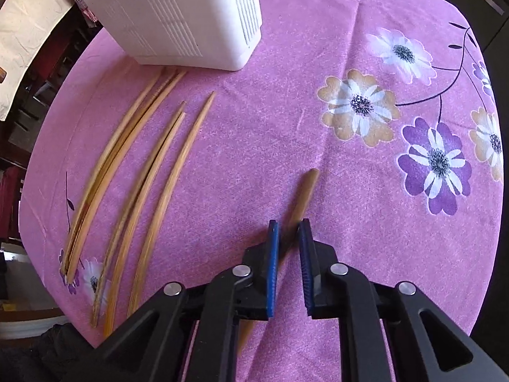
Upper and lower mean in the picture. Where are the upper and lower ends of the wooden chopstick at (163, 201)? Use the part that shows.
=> (215, 92) and (132, 317)
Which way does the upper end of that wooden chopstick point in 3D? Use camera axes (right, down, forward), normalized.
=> (0.38, -0.92, 0.08)
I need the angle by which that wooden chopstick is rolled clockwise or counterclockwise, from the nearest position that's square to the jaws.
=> 23 degrees clockwise
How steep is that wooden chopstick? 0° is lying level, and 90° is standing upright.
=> 1 degree
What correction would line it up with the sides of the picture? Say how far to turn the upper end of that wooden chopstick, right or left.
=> Turn it 20 degrees left
